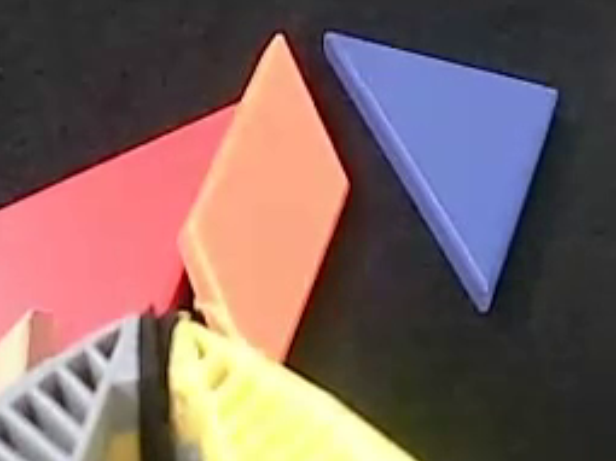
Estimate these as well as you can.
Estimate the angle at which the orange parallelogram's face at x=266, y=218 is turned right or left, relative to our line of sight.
Right by 39°.
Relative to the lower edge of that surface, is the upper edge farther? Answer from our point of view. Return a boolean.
True
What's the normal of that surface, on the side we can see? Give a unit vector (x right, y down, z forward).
[0.62, -0.29, -0.73]
